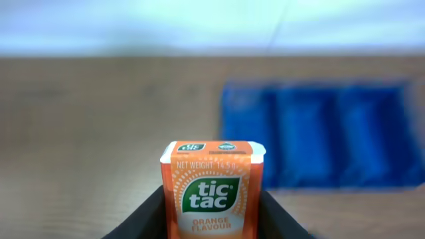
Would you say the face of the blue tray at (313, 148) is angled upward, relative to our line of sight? yes
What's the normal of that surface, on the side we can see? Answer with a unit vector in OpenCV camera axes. [0.01, -0.31, -0.95]
